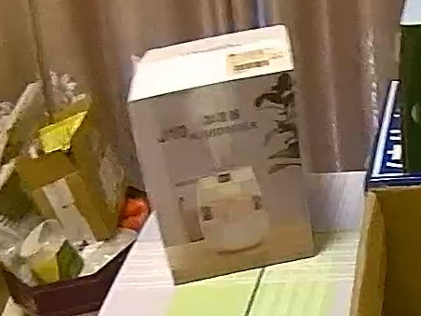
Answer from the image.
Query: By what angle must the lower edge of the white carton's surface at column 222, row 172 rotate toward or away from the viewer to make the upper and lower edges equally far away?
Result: Turn it toward the viewer by 26°
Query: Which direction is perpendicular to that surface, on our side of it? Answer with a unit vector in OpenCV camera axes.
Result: [-0.02, 0.43, -0.90]
